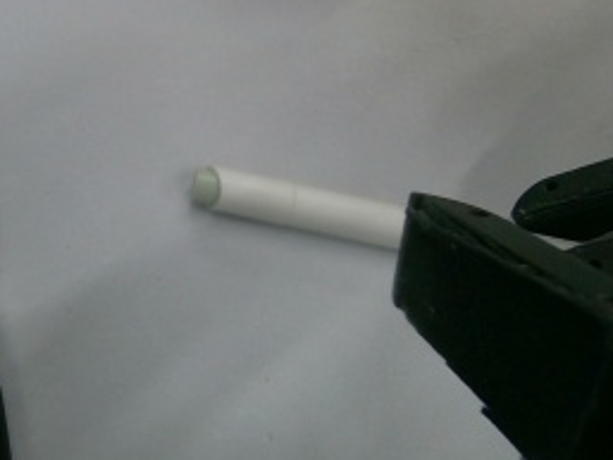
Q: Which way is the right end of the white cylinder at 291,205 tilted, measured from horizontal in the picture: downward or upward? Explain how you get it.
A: Ends: right 403,228; left 192,185
Result: downward
